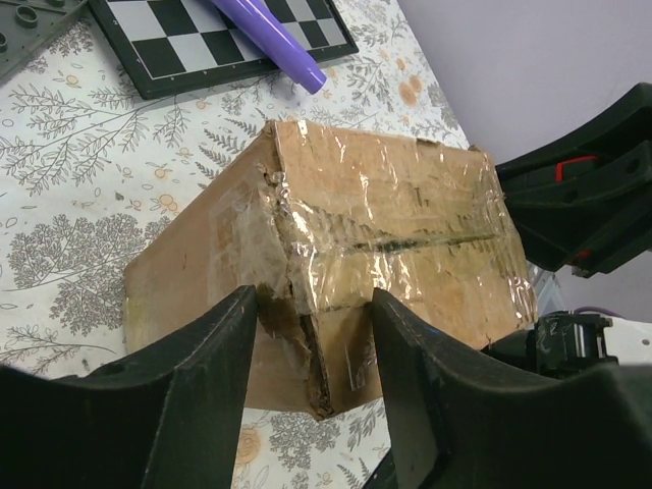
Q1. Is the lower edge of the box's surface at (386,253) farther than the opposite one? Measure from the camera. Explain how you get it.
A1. Normal (right, down, forward): (0.64, -0.27, -0.72)
Result: no

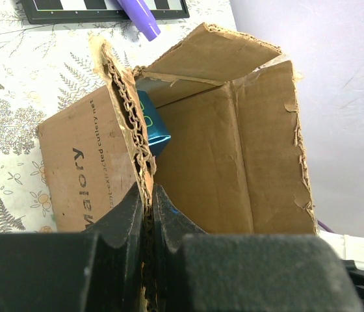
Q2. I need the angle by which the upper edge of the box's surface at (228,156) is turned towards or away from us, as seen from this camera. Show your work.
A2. Normal (right, down, forward): (-0.63, 0.19, -0.75)
Result: towards by 13 degrees

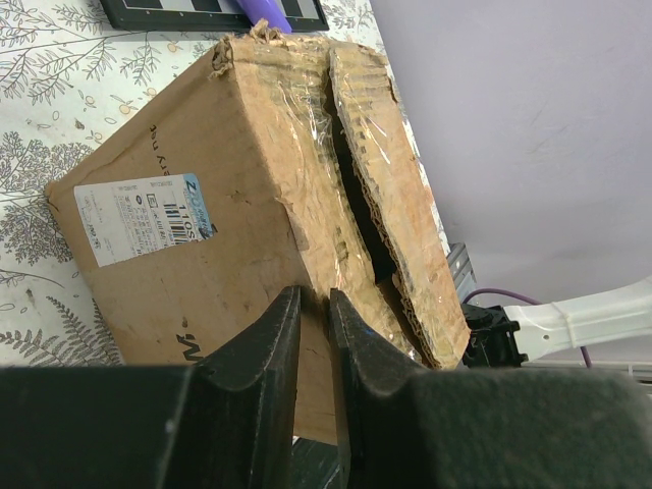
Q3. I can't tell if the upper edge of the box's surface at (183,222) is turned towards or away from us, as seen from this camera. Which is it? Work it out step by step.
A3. Normal (right, down, forward): (-0.57, 0.35, -0.74)
Result: towards

